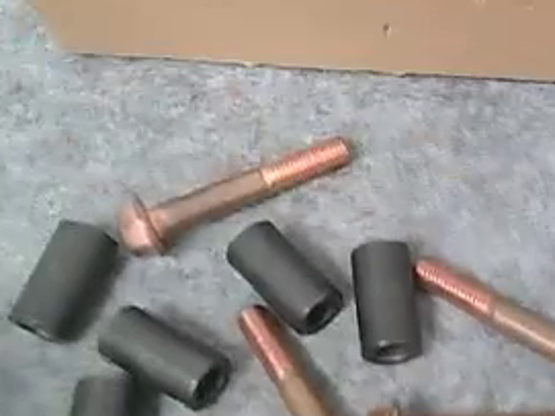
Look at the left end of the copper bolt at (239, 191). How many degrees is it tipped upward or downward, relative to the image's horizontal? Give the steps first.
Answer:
Ends: left (121, 240); right (349, 145)
Result: down by 23°
